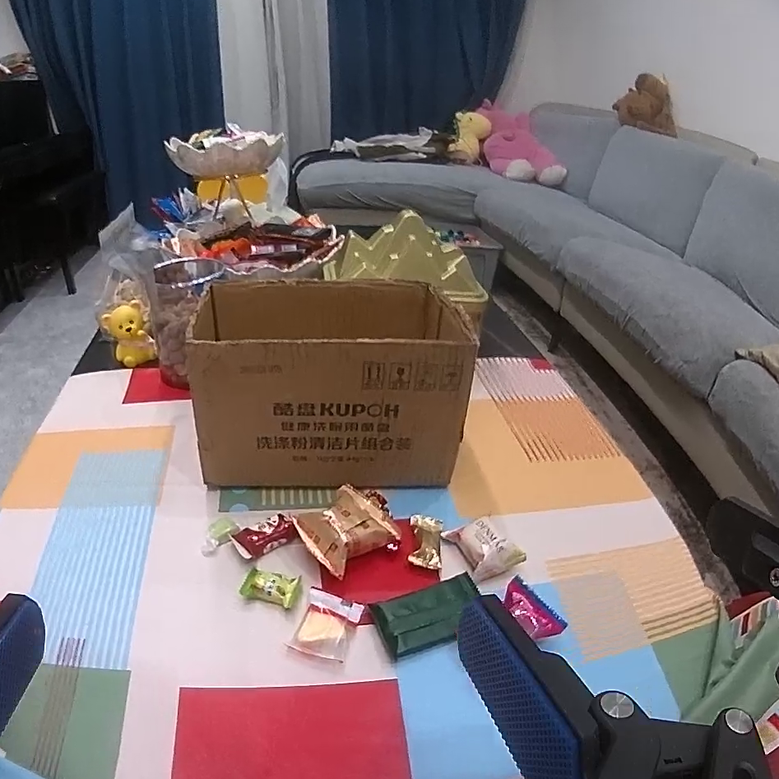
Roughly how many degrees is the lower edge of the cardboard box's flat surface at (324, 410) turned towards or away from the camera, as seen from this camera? Away from the camera by 35 degrees.
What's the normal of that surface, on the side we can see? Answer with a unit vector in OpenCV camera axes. x=0.14, y=0.53, z=-0.83
